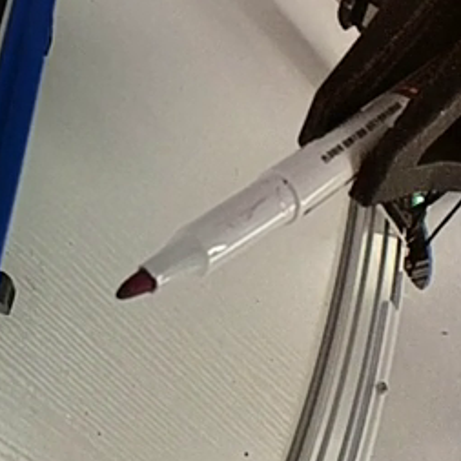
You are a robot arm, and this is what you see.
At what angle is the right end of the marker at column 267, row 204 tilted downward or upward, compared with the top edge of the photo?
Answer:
34° up.
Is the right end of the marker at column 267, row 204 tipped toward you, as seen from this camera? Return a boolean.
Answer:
False
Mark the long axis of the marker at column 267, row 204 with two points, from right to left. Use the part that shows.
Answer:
column 409, row 98 and column 118, row 297
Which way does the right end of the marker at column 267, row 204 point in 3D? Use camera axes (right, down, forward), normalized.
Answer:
[0.69, -0.43, 0.57]
